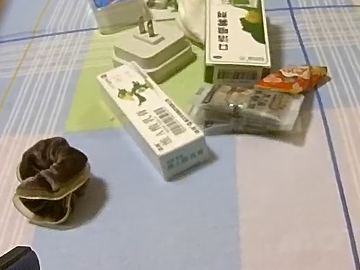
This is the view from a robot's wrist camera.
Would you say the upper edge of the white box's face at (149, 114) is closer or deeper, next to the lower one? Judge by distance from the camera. deeper
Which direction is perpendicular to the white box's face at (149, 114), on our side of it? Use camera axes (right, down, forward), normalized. x=-0.14, y=-0.73, z=-0.67
